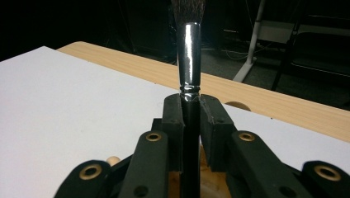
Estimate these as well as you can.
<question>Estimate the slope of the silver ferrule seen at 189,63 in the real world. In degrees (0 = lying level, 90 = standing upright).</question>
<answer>53°</answer>
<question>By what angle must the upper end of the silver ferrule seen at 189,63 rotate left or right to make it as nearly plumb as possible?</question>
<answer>0°</answer>
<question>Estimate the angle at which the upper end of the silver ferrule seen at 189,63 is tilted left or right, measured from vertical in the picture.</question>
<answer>left by 1°</answer>
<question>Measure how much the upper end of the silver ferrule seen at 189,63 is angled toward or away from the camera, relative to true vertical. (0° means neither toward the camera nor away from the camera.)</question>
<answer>away by 37°</answer>
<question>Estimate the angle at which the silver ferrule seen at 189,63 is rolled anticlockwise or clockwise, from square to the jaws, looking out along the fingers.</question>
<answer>anticlockwise by 1°</answer>
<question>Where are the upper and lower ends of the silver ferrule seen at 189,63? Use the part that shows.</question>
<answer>189,22 and 190,101</answer>
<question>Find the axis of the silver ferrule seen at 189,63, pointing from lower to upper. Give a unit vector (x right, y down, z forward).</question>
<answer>[-0.01, -1.00, -0.07]</answer>
